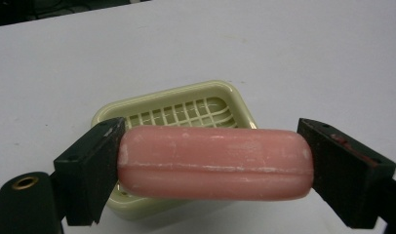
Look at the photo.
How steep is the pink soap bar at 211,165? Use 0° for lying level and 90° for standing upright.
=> 2°
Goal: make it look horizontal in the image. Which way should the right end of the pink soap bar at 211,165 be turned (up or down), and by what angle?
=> turn it 2° up
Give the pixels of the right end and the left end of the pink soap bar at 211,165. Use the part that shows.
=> 312,168 and 118,161
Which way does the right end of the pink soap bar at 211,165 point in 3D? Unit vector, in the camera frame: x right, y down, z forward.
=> (1.00, 0.03, 0.02)
